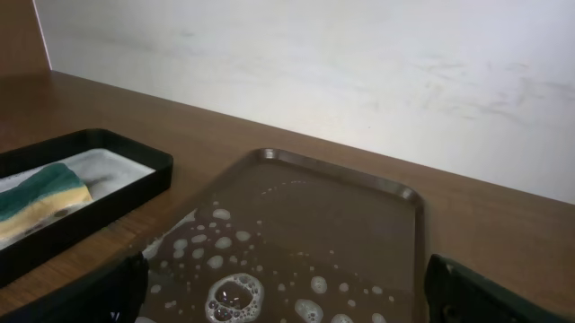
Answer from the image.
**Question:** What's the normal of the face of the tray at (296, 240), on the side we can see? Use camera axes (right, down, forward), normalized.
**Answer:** (0.12, -0.88, -0.46)

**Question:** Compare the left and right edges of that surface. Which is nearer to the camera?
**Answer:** The left edge

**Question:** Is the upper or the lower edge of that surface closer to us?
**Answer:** The lower edge

